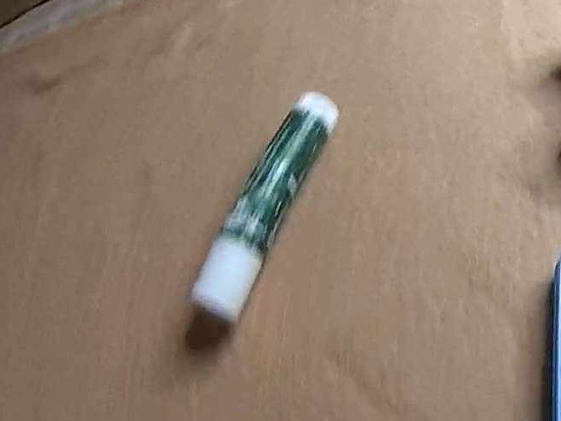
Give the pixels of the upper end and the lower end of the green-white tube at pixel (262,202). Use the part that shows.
(325,96) and (211,315)

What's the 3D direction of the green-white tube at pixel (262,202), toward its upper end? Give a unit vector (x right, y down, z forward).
x=0.43, y=-0.82, z=0.39

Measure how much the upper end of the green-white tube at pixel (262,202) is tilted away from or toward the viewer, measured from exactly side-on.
away from the viewer by 24 degrees

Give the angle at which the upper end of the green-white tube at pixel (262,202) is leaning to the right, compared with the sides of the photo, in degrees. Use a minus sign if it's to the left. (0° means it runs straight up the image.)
28

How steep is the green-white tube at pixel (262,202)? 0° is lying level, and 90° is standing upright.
0 degrees

